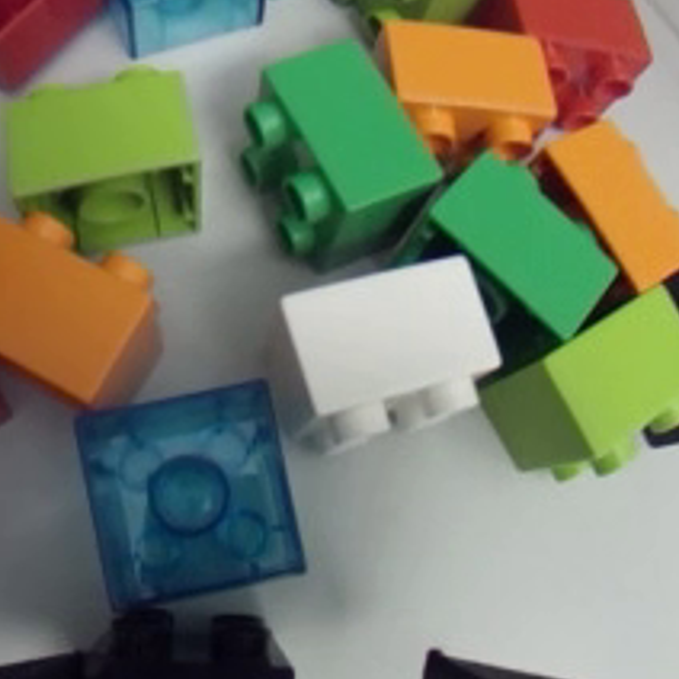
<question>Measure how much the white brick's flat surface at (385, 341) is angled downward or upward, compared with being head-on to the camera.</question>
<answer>upward by 13 degrees</answer>
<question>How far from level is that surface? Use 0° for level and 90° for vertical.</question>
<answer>2 degrees</answer>
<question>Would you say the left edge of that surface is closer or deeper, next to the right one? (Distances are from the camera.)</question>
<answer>closer</answer>
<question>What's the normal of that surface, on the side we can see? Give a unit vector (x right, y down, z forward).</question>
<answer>(0.18, -0.22, -0.96)</answer>
